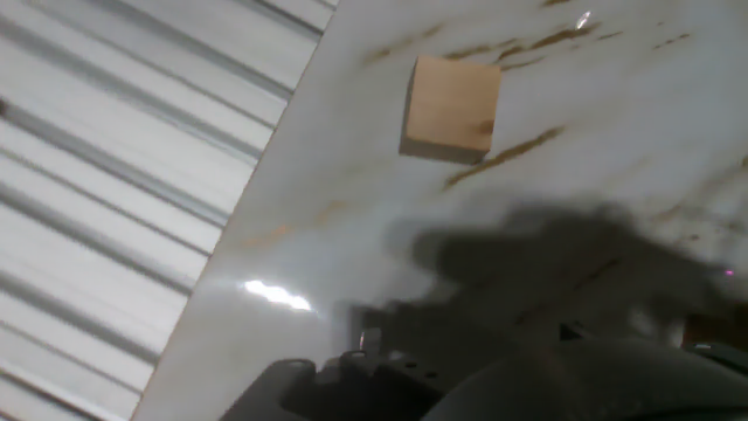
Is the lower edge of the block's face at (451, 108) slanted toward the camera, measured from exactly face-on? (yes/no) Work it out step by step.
Normal (right, down, forward): [0.05, -0.10, -0.99]
Result: yes
